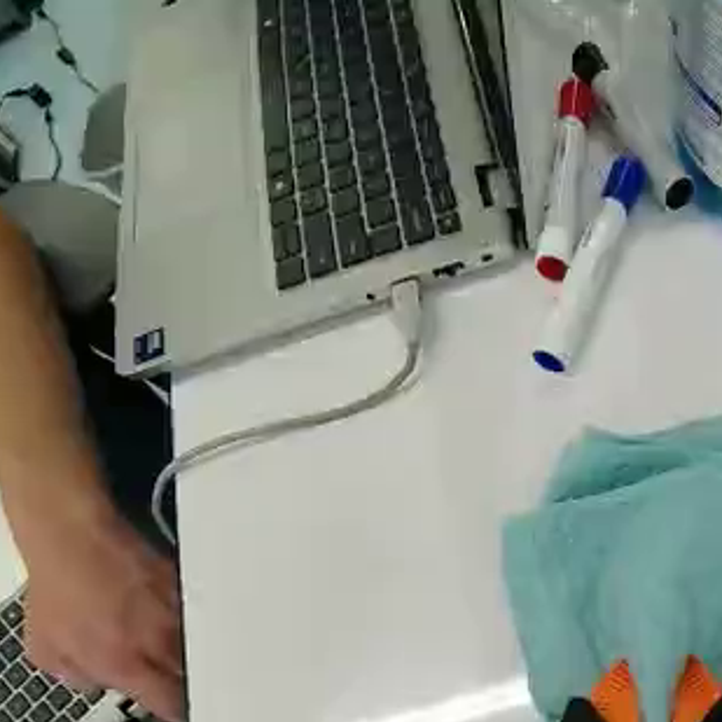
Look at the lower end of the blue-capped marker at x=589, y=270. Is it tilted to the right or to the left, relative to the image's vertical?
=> Left
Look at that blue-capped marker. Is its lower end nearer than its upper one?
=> Yes
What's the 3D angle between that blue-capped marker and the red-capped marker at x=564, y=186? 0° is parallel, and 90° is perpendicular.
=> 16 deg
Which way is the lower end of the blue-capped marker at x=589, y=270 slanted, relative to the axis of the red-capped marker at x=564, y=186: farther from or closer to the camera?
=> Farther
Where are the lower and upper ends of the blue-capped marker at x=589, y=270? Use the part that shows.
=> x=548, y=369 and x=637, y=157
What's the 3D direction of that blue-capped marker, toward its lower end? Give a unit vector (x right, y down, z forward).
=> x=-0.44, y=0.84, z=-0.32
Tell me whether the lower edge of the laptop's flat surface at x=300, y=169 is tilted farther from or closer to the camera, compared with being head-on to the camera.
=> Closer
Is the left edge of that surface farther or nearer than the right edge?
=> Farther
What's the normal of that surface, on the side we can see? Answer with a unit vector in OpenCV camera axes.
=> x=-0.49, y=-0.54, z=-0.68
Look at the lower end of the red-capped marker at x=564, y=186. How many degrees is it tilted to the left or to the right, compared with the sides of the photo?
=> Left by 7 deg
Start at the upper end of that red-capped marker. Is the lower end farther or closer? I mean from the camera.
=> Closer
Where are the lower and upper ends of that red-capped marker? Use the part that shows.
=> x=553, y=280 and x=578, y=78
